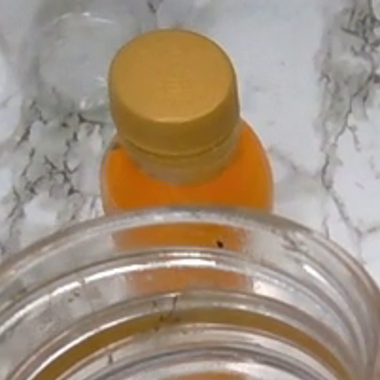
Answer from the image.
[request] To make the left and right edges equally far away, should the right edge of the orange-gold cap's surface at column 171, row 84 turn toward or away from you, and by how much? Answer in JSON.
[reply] {"turn": "away", "degrees": 5}
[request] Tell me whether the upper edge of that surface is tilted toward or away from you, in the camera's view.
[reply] away
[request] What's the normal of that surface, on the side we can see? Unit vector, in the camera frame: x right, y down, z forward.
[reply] x=-0.05, y=-0.57, z=-0.82
